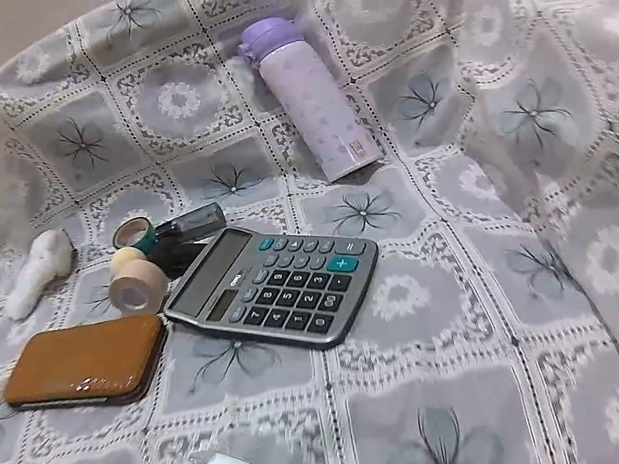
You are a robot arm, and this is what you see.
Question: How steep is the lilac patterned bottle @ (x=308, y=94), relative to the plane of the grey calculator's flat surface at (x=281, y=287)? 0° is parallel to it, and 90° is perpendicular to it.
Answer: 55 degrees.

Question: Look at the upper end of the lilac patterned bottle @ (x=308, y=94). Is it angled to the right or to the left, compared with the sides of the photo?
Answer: To the left.

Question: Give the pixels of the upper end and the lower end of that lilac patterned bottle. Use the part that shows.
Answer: (x=257, y=21) and (x=355, y=170)

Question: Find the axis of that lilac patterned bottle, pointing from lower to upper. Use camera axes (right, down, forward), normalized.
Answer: (-0.48, -0.88, -0.03)

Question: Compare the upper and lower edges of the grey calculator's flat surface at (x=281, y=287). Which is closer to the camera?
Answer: The lower edge.

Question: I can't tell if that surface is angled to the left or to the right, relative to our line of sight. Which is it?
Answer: To the left.

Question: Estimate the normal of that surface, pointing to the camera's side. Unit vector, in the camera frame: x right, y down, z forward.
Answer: (-0.21, -0.80, -0.56)

